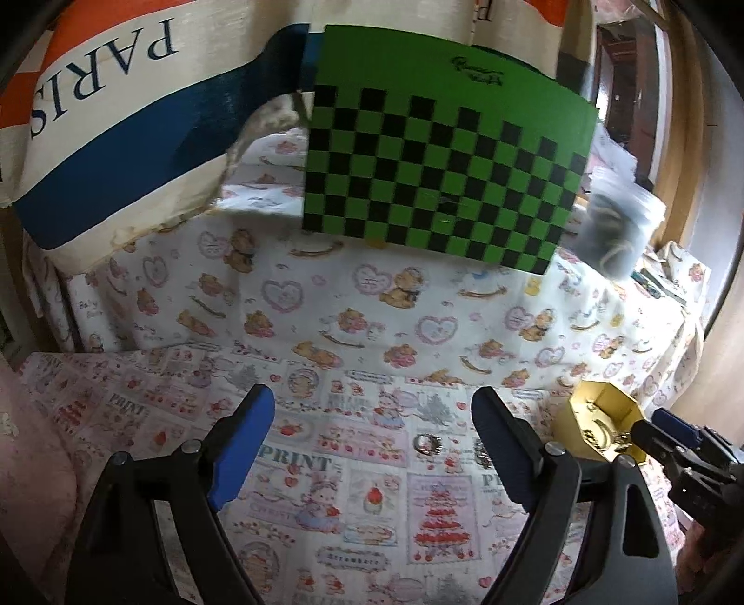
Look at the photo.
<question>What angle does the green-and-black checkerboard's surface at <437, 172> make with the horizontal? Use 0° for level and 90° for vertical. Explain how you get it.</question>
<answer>Normal (right, down, forward): (-0.05, 0.59, -0.80)
Up: (0.18, -0.82, -0.54)
Result: 86 degrees</answer>
